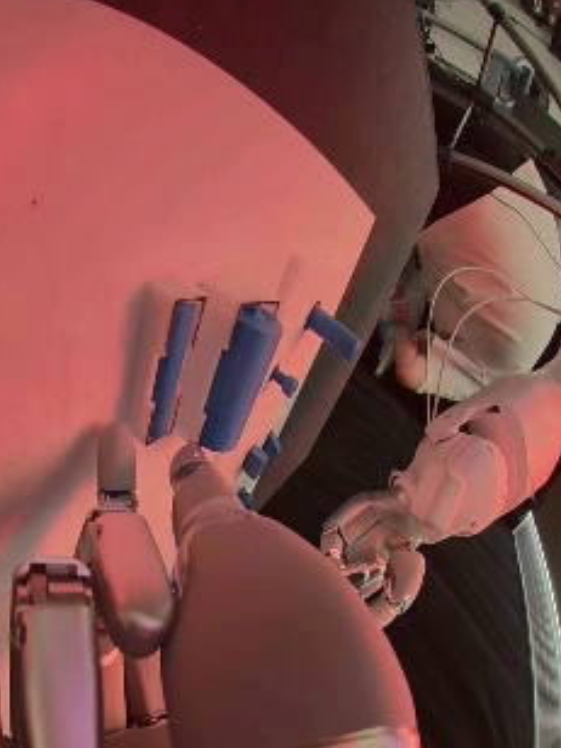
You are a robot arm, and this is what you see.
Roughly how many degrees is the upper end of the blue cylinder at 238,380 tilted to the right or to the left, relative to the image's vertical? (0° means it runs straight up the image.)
right by 21°

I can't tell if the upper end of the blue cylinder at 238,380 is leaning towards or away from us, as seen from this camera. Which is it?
towards

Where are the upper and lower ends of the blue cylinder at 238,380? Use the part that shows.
265,309 and 211,450

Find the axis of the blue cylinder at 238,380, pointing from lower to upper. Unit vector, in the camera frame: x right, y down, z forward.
(0.45, -0.80, -0.38)

